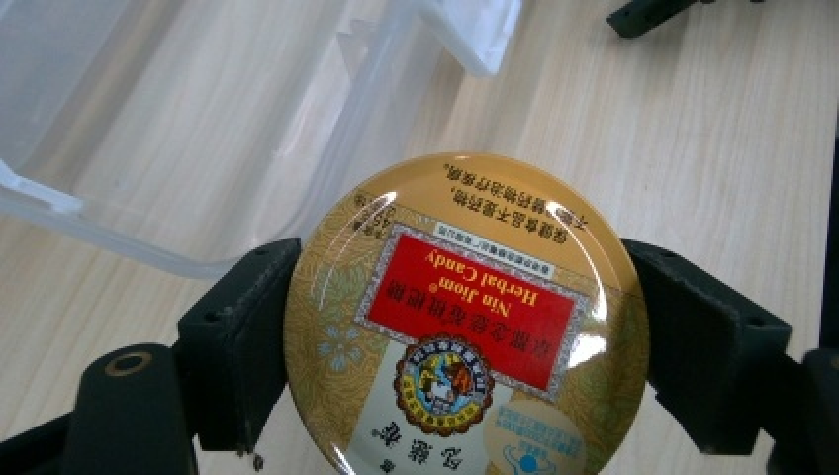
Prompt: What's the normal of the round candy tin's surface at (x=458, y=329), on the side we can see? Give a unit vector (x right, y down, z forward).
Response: (-0.02, -0.13, -0.99)

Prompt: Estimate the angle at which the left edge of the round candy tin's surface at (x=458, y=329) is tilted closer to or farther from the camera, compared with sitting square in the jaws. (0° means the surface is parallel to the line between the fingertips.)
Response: farther from the camera by 1 deg

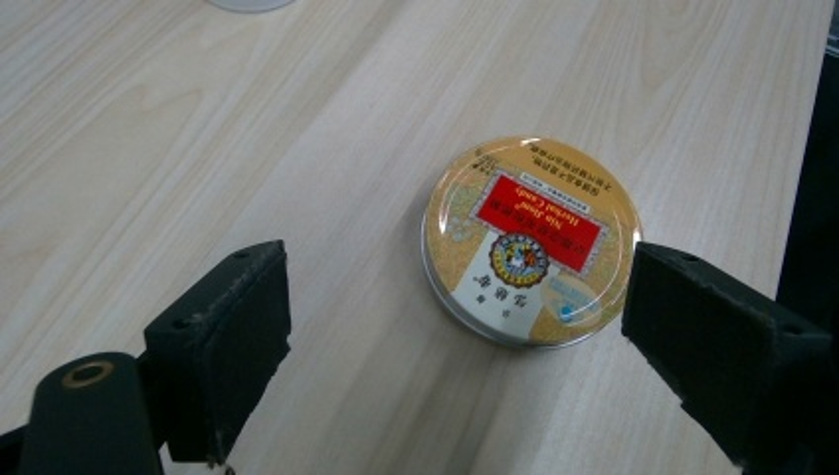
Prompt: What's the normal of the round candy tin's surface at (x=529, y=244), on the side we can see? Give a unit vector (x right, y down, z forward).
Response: (0.05, -0.37, -0.93)

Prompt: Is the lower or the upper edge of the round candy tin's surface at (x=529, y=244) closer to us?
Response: the lower edge

